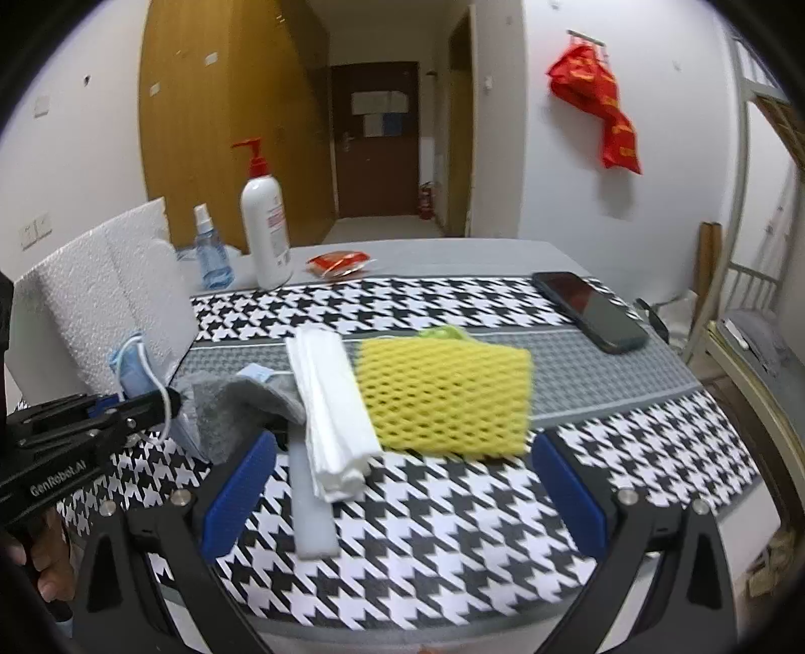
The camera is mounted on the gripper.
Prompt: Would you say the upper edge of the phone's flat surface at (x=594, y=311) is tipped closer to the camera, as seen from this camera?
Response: no

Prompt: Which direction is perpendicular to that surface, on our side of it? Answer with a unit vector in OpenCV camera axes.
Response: [-0.03, -0.82, -0.56]

